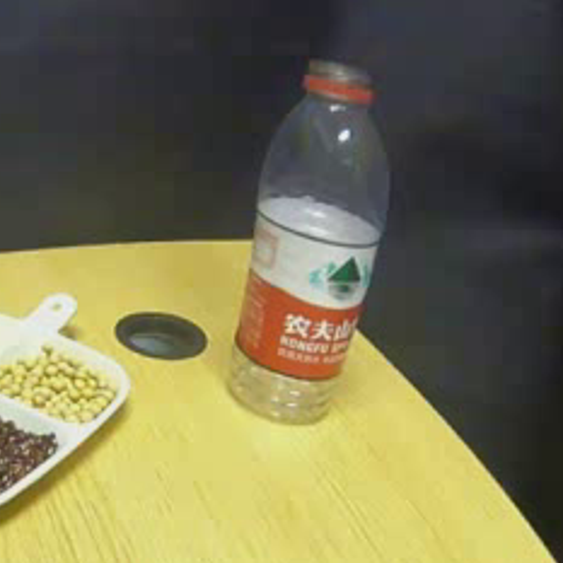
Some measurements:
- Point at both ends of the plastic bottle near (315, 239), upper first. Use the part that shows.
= (339, 63) and (268, 417)
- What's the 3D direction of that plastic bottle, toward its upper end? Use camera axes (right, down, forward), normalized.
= x=0.24, y=-0.93, z=-0.27
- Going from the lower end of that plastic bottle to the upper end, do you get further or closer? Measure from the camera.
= closer
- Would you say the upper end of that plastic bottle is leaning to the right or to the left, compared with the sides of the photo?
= to the right
